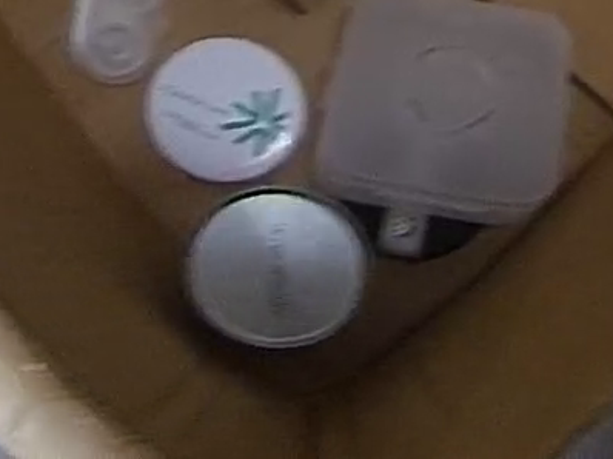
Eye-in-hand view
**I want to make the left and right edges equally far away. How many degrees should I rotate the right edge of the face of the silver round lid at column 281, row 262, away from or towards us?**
turn it away from us by 5°

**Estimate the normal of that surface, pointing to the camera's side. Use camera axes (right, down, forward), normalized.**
x=-0.06, y=-0.02, z=-1.00

